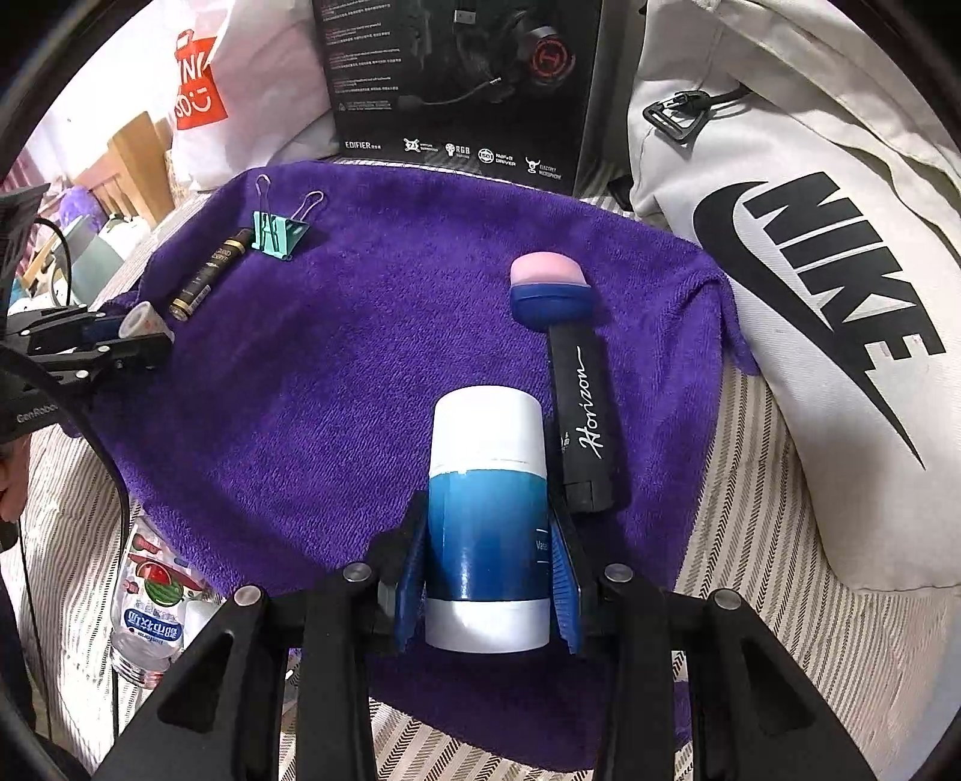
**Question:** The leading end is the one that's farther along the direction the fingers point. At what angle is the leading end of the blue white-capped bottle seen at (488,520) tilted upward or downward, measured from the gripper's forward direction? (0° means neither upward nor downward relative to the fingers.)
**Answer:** Upward by 47°

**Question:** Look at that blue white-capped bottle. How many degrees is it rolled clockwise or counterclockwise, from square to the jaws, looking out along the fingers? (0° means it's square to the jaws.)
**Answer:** Counterclockwise by 2°

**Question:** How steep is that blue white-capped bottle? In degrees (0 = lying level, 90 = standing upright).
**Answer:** 2°

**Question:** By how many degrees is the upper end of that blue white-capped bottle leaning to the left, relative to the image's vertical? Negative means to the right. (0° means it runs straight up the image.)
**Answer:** 1

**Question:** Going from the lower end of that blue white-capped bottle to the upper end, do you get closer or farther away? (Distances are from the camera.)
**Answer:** Farther away

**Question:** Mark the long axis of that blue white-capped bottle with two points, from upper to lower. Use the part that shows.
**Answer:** (485,386) and (491,653)

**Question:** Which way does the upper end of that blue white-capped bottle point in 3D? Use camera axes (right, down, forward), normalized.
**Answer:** [-0.01, -0.86, 0.51]

